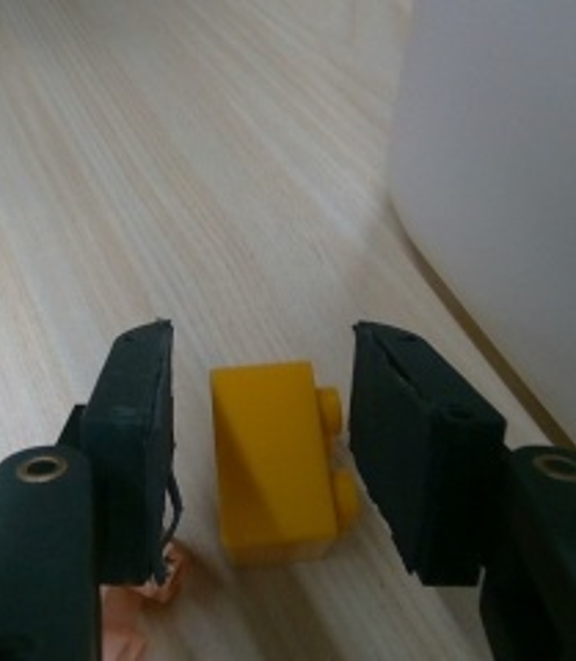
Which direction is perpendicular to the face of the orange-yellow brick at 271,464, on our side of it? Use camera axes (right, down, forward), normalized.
x=0.00, y=-0.46, z=-0.89
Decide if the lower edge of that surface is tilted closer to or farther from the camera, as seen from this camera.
Closer
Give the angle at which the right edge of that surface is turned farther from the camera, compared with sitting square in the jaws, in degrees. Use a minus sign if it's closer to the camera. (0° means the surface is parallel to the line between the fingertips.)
-7
